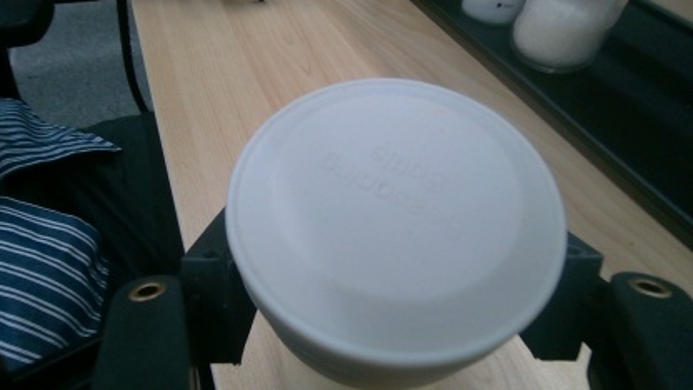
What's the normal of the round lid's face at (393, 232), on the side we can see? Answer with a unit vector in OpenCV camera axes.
[0.02, -0.52, -0.85]
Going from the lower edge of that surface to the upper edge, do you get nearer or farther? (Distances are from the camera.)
farther
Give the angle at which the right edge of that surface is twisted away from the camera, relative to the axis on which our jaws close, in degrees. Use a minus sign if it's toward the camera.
-1
